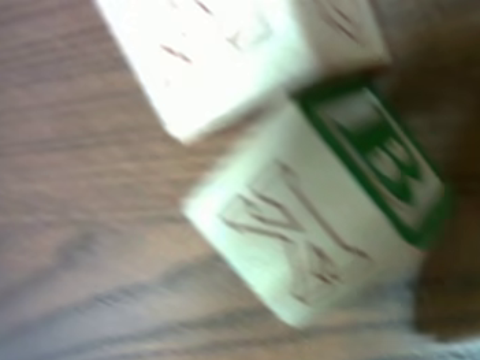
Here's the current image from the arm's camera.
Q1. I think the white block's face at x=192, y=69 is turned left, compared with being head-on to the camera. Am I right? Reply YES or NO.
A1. YES

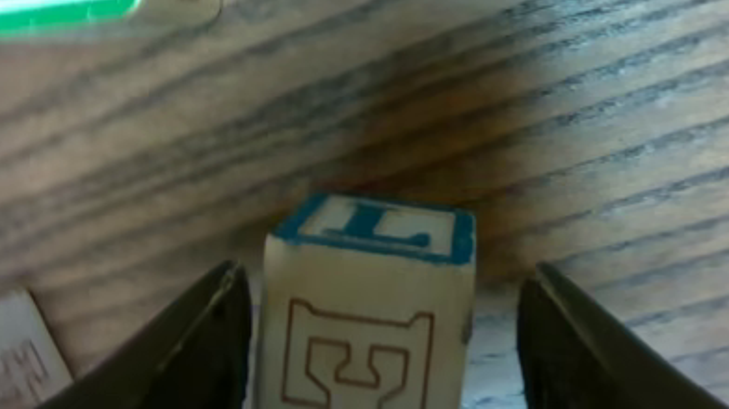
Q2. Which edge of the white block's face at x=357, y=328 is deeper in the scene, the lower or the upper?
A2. Lower

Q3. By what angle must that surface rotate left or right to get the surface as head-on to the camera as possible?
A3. Turn it 7 deg right

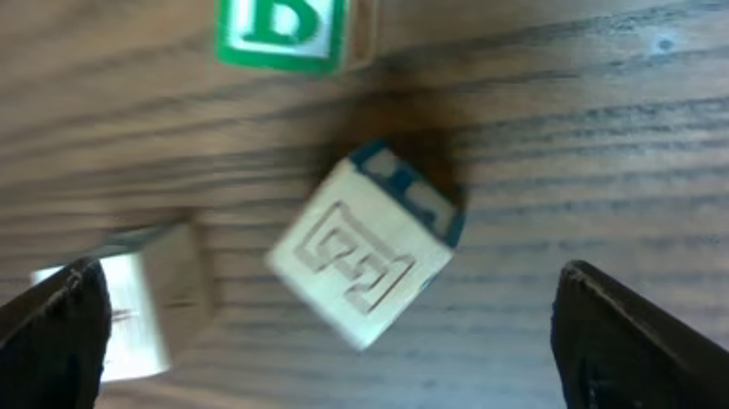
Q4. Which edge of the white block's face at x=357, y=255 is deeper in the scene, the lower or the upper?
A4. Lower

